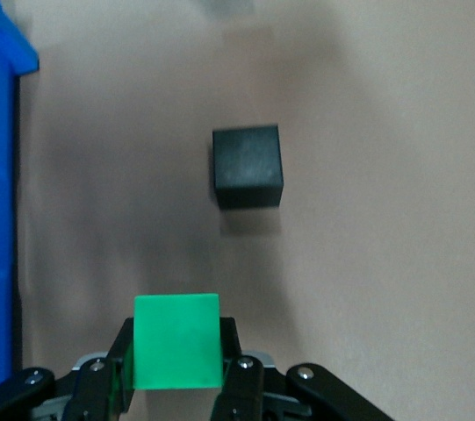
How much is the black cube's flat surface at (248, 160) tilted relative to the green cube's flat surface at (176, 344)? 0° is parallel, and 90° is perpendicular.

6°

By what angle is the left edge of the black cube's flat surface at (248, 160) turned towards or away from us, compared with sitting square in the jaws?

Away by 11°

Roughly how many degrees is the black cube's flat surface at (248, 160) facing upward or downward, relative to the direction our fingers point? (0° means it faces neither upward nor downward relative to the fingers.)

Up by 23°

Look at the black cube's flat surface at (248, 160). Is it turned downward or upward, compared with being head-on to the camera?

Up

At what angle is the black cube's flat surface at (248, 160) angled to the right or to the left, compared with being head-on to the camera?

Left by 3°

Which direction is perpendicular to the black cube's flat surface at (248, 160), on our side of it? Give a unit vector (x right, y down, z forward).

(-0.08, -0.27, -0.96)

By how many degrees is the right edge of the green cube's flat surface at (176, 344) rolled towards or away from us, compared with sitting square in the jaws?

Towards by 5°

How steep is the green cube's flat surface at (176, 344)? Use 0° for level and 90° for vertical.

4°

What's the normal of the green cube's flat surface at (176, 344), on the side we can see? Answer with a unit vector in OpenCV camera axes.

(0.01, -0.33, -0.94)

